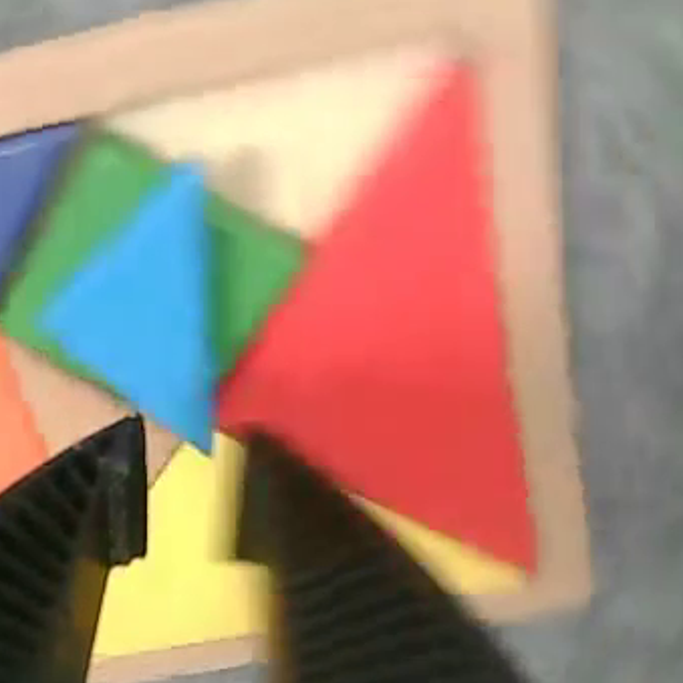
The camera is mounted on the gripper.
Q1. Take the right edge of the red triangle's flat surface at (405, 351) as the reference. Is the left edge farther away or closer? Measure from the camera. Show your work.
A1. Normal (right, down, forward): [0.12, 0.50, -0.86]
Result: closer

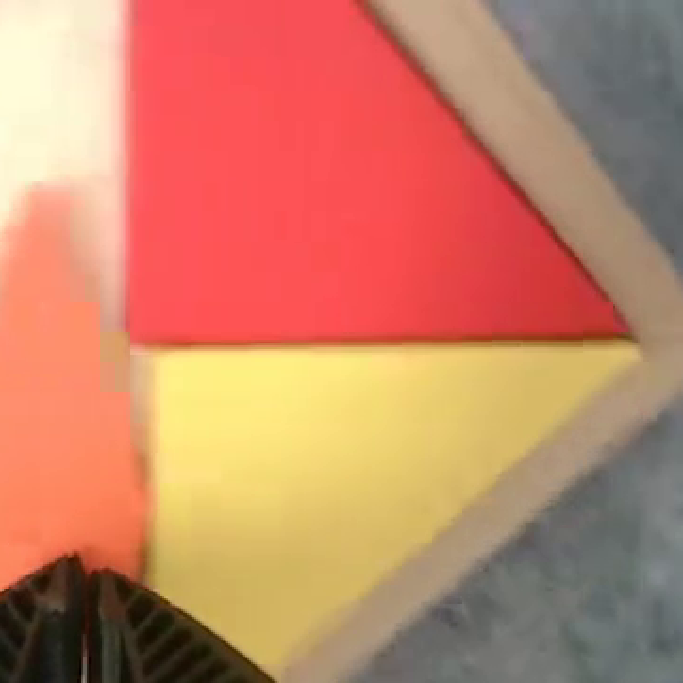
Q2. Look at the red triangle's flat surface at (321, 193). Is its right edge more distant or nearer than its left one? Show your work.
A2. Normal (right, down, forward): [0.29, 0.16, -0.94]
Result: more distant

